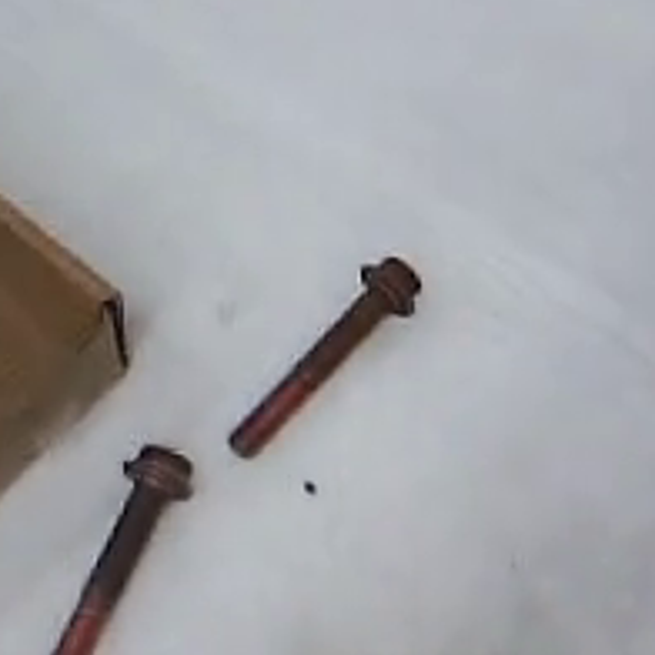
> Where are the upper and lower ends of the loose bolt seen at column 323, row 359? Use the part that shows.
column 410, row 266 and column 236, row 453
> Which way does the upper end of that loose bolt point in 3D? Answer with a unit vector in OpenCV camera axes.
(0.66, -0.71, 0.23)
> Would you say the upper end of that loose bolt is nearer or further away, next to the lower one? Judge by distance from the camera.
Further away.
